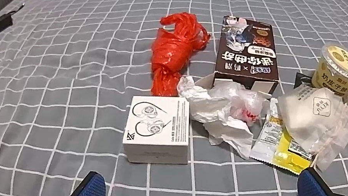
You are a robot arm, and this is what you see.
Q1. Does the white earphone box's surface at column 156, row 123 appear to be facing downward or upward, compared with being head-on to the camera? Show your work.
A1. Normal (right, down, forward): x=-0.04, y=-0.71, z=-0.71
Result: Upward

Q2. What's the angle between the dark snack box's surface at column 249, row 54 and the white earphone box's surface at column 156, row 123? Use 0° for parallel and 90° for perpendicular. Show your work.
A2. Normal (right, down, forward): x=-0.05, y=-0.63, z=-0.78
Other normal: x=-0.04, y=-0.71, z=-0.71
Result: 6 degrees

